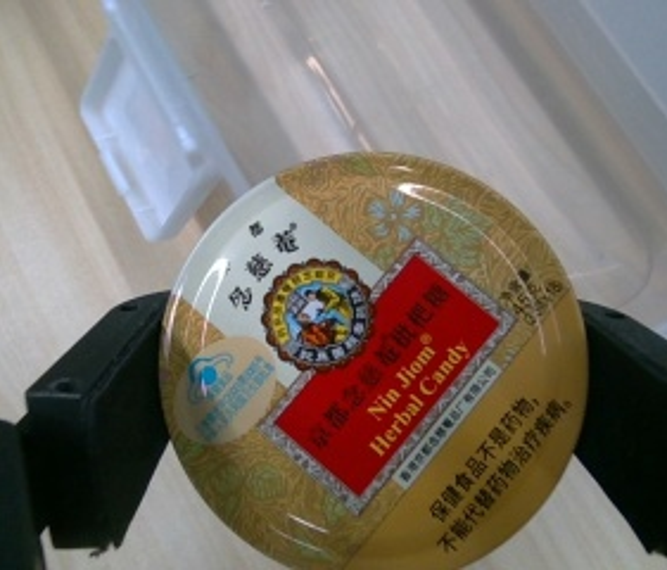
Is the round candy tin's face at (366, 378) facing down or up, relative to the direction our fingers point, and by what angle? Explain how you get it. Normal (right, down, forward): x=0.02, y=-0.10, z=-1.00
Fingers: x=-0.05, y=-0.31, z=0.95
Result: Up by 23 degrees
